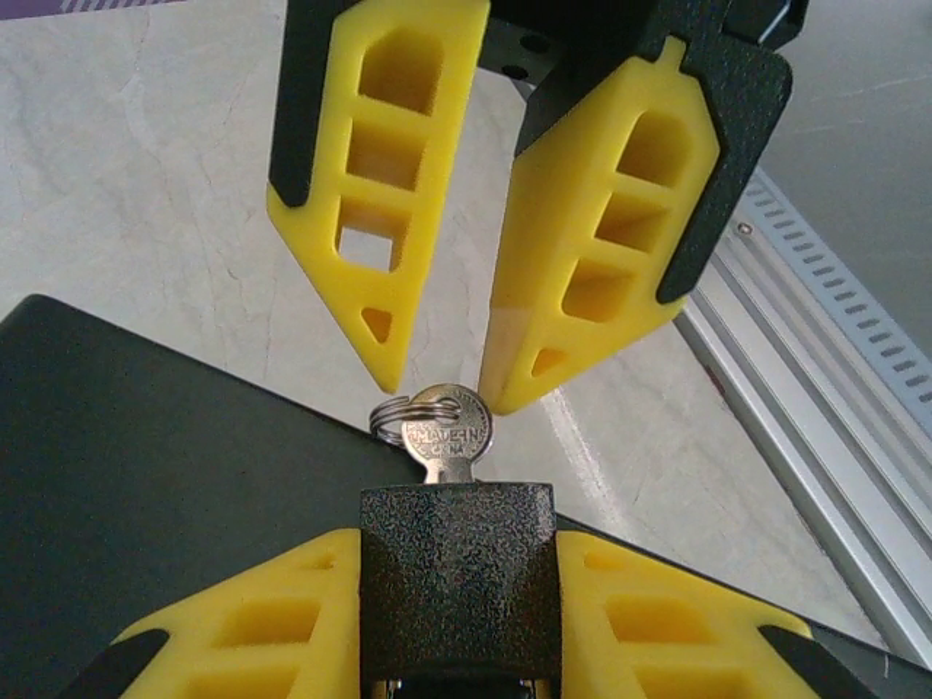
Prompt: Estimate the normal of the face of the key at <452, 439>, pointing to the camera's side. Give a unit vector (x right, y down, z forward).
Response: x=0.07, y=-0.45, z=-0.89

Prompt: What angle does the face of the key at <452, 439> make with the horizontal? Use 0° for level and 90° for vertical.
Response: 4 degrees

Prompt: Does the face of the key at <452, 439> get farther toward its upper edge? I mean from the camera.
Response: Yes

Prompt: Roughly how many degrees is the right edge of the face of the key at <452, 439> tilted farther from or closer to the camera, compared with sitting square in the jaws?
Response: Farther from the camera by 4 degrees

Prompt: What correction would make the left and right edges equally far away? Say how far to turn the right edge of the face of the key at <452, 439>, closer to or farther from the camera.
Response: Turn it closer to the camera by 3 degrees

